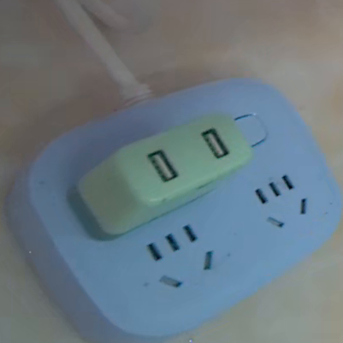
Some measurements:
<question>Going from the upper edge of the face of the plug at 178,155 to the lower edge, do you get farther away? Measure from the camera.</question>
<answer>No.</answer>
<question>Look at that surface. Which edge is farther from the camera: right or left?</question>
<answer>The right edge.</answer>
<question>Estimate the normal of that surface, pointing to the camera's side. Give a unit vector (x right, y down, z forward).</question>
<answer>[0.28, -0.29, -0.92]</answer>
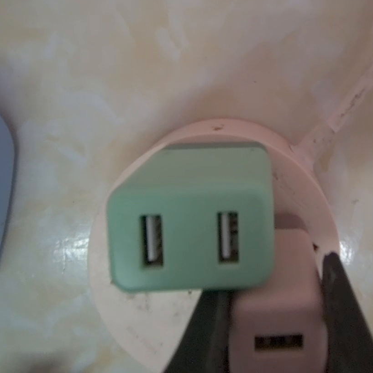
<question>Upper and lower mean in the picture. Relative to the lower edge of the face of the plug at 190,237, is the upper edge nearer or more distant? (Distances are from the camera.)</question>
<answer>Nearer.</answer>
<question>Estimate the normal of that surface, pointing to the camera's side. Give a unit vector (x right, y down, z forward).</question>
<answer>[-0.22, 0.28, -0.94]</answer>
